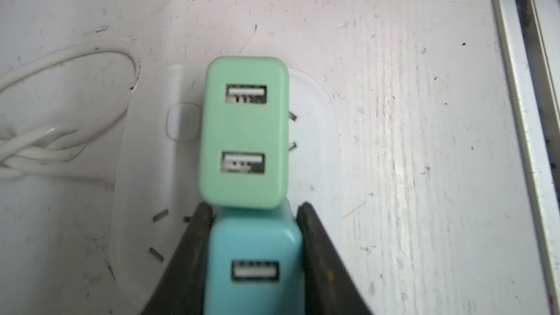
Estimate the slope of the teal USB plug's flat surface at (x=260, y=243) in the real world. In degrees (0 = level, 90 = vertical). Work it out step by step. Normal (right, down, forward): (0.11, 0.14, -0.98)
Up: (0.01, 0.09, -1.00)
Result: 6°.
